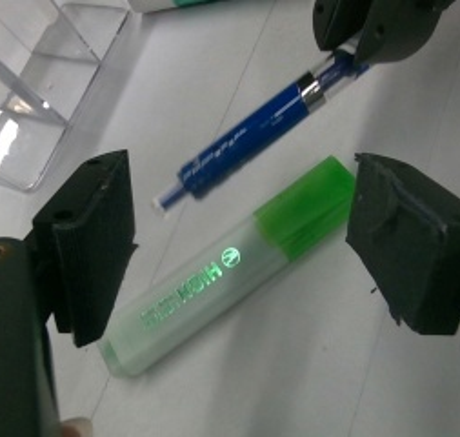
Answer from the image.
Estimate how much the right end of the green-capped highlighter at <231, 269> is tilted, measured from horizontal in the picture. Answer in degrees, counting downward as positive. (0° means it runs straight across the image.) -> -37
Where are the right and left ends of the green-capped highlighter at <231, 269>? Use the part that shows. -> <353, 177> and <105, 363>
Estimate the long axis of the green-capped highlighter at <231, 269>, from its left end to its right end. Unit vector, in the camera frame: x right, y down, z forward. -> (0.80, -0.60, 0.00)
